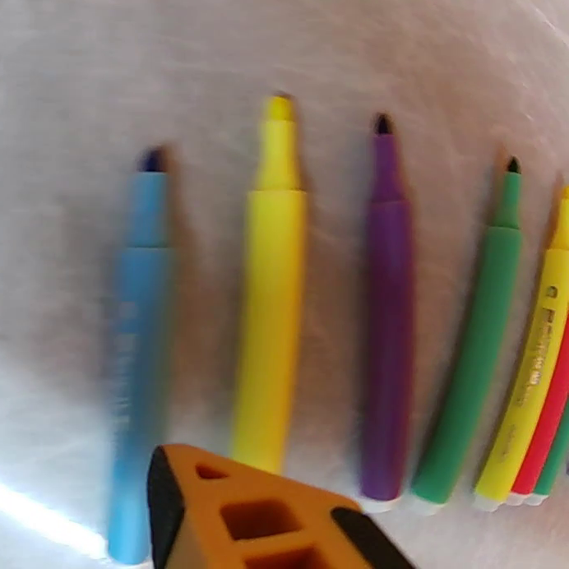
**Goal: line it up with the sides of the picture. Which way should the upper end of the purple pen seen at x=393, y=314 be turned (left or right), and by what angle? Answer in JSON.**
{"turn": "left", "degrees": 1}

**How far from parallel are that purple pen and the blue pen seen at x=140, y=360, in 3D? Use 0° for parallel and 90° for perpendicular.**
4 degrees

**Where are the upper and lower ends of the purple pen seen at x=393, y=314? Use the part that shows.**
x=380, y=114 and x=373, y=510

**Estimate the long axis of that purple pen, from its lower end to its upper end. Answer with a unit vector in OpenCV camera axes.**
(-0.04, -1.00, -0.05)

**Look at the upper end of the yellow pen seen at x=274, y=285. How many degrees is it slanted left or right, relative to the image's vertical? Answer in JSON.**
{"direction": "right", "degrees": 4}

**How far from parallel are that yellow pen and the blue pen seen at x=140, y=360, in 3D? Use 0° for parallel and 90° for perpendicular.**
2 degrees

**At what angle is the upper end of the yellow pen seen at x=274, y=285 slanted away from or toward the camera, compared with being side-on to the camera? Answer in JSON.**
{"direction": "toward", "degrees": 1}

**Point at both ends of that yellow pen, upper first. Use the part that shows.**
x=278, y=95 and x=250, y=471

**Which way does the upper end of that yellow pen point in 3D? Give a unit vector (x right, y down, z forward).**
(0.05, -1.00, -0.02)

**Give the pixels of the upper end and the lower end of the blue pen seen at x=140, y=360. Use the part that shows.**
x=149, y=149 and x=120, y=564

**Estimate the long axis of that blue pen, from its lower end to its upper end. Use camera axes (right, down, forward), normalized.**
(0.03, -1.00, -0.03)

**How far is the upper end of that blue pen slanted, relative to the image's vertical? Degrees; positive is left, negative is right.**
-4

